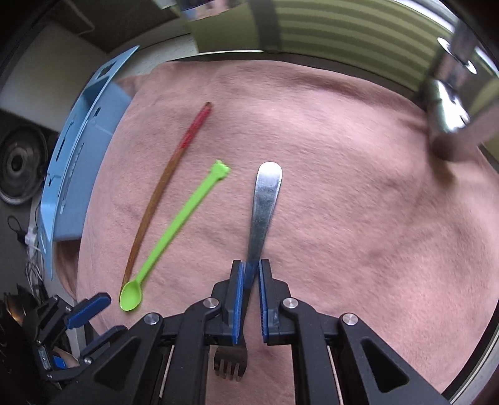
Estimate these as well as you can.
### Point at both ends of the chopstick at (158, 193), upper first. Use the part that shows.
(210, 102) and (122, 292)

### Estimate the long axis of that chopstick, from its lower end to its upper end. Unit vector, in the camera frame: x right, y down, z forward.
[0.49, -0.87, -0.02]

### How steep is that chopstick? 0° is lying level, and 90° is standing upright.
1 deg

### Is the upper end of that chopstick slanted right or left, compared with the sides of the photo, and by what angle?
Right by 25 deg

